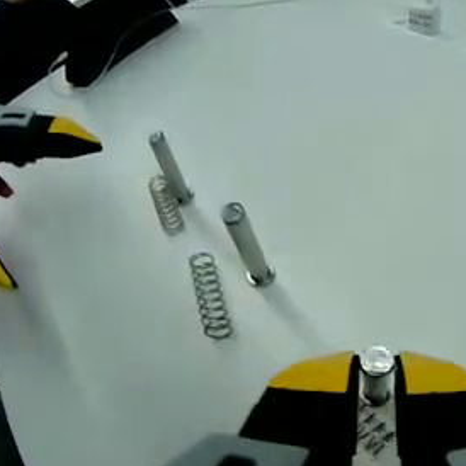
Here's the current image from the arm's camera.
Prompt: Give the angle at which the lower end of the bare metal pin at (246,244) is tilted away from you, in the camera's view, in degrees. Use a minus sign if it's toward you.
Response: 51

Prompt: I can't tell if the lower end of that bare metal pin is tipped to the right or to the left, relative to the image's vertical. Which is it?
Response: right

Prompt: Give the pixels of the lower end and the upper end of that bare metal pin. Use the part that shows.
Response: (264,285) and (230,203)

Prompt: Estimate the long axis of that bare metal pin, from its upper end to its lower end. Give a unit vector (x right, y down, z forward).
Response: x=0.27, y=0.61, z=0.74

